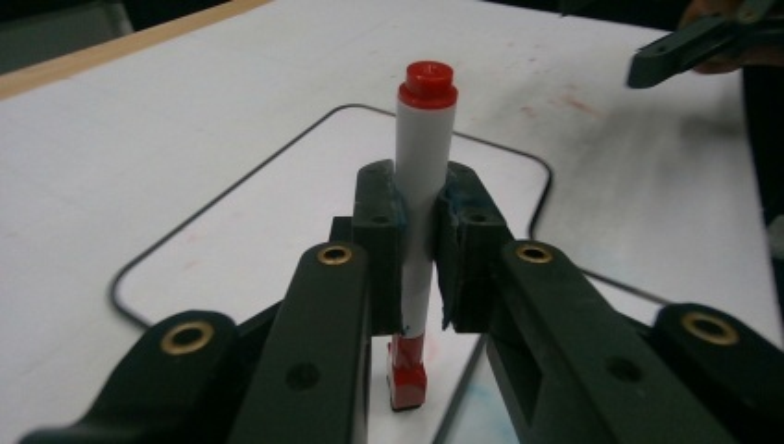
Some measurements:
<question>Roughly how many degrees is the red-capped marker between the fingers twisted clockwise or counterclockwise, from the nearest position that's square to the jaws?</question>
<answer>CW by 2 deg.</answer>
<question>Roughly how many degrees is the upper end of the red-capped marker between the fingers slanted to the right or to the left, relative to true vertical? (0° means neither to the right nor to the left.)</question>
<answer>Left by 2 deg.</answer>
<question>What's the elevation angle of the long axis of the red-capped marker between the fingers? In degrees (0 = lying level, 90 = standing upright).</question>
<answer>74 deg.</answer>
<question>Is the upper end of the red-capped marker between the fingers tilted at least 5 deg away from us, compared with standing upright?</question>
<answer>Yep.</answer>
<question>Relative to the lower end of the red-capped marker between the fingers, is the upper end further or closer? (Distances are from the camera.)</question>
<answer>Closer.</answer>
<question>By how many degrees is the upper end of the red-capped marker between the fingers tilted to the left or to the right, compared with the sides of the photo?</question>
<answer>Right by 4 deg.</answer>
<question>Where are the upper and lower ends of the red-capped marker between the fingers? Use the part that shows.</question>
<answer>430,61 and 404,410</answer>
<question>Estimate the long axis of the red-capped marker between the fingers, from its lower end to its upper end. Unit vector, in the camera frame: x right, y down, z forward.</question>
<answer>[0.03, -0.88, -0.47]</answer>
